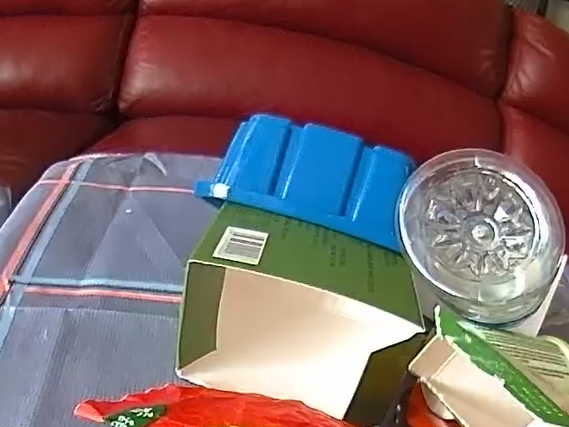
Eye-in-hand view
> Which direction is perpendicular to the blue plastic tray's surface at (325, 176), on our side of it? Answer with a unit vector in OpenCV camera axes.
[-0.01, -0.27, -0.96]
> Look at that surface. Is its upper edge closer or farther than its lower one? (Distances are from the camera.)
farther
